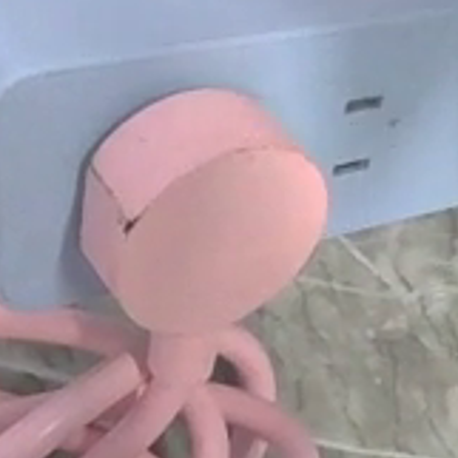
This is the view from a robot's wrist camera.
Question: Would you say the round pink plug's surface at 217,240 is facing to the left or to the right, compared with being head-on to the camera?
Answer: Right.

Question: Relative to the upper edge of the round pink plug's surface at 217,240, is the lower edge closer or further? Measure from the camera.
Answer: Further.

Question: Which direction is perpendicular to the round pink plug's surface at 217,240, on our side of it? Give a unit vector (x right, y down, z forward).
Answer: (0.44, 0.52, -0.74)

